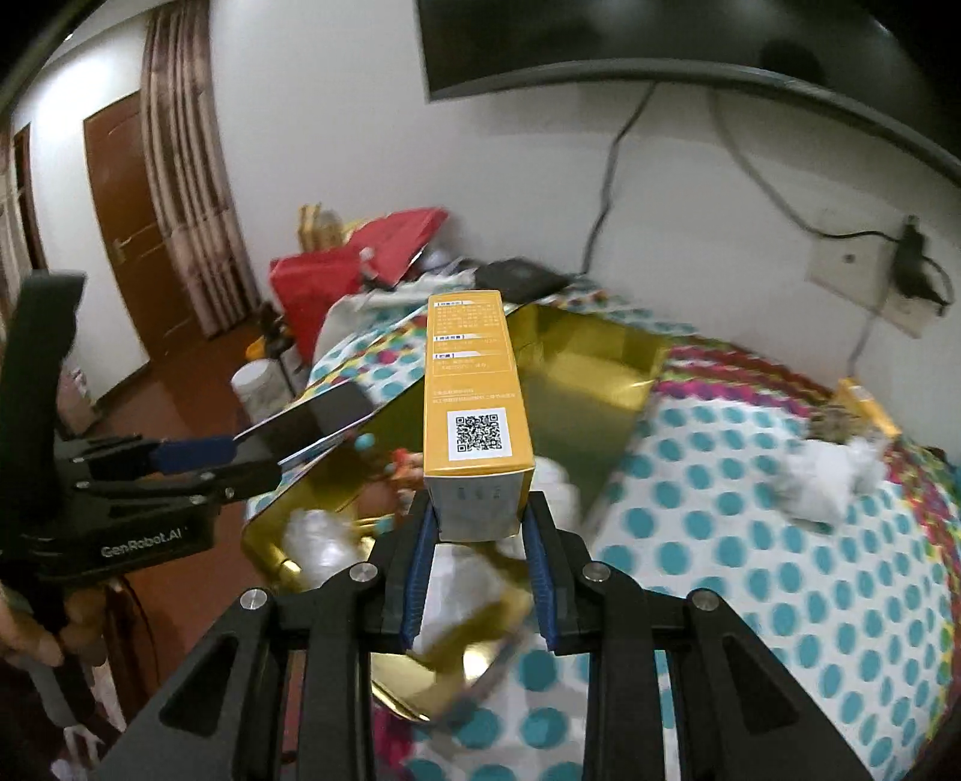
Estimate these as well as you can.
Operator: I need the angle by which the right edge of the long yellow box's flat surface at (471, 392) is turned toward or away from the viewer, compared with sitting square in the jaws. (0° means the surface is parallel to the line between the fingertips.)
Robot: 2 degrees toward.
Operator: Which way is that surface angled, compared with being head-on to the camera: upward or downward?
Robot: Up.
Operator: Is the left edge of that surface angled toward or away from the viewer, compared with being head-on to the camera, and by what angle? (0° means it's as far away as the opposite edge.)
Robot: 4 degrees away.
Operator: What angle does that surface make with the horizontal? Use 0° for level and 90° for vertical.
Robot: 16 degrees.
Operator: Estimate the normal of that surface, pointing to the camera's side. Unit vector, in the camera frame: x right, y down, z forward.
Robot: x=-0.04, y=-0.59, z=-0.81
